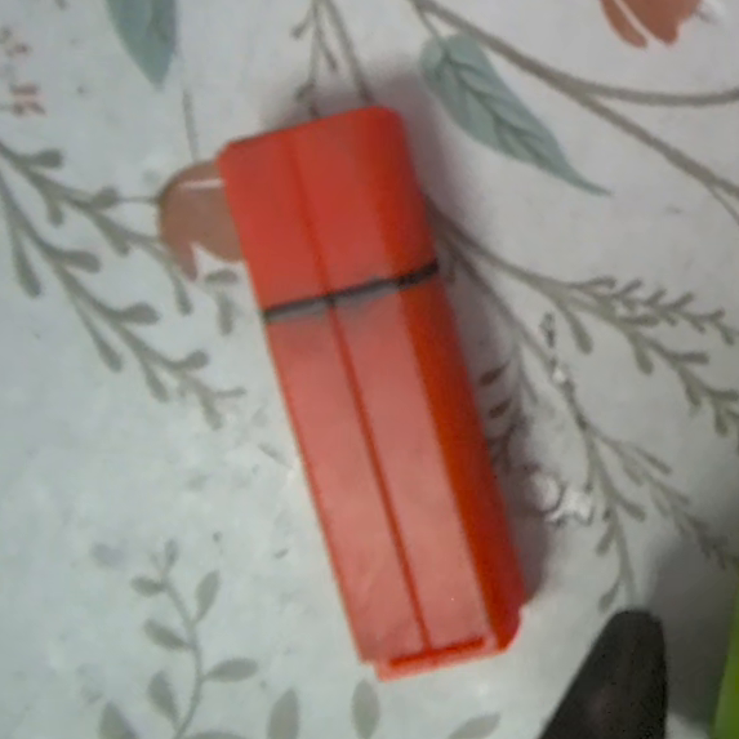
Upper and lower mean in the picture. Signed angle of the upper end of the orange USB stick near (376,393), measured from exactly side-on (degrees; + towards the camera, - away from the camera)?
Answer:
12
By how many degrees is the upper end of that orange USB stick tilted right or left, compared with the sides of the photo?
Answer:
left by 16 deg
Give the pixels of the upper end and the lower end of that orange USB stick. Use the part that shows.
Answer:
(299,123) and (457,673)
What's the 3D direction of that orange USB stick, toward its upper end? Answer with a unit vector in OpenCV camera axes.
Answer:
(-0.30, -0.94, -0.16)
